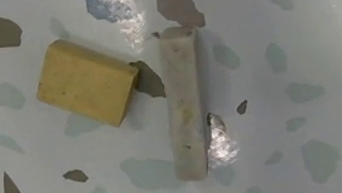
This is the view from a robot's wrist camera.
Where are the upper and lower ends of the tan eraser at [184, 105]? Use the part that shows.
[176, 27] and [191, 181]
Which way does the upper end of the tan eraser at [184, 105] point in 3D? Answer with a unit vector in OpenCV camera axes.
(-0.10, -0.94, -0.33)
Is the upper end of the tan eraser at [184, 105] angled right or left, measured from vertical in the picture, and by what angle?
6° left
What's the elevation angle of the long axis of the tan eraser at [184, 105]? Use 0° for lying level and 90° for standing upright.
0°
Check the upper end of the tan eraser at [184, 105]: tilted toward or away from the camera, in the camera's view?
Toward
